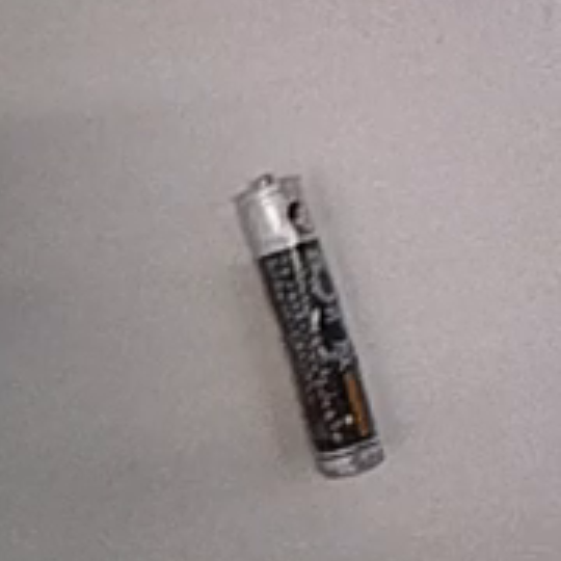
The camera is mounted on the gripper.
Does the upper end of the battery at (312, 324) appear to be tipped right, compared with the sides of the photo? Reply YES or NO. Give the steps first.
Ends: upper (263, 175); lower (352, 476)
Result: NO
